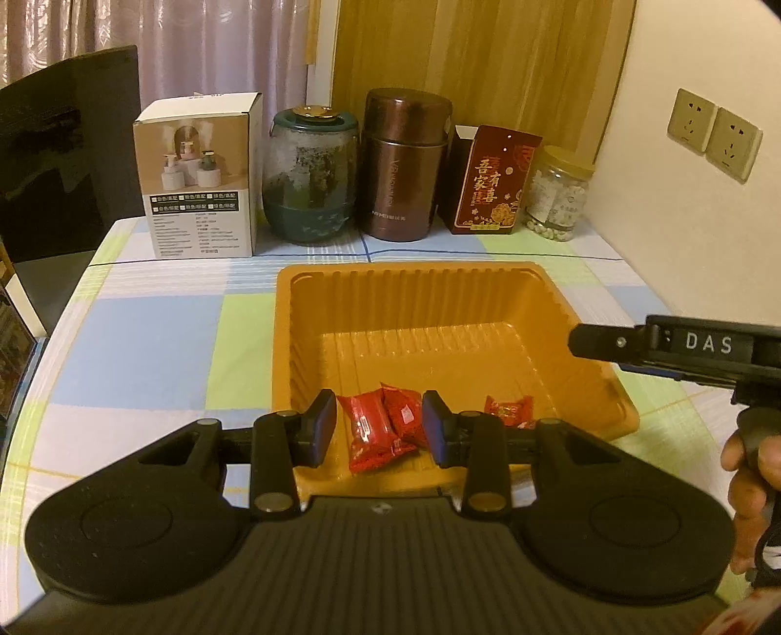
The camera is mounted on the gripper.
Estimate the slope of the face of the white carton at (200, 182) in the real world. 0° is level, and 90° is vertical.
90 degrees.
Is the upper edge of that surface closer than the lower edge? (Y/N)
Y
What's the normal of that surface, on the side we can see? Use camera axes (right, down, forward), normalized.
[0.20, 0.69, -0.69]
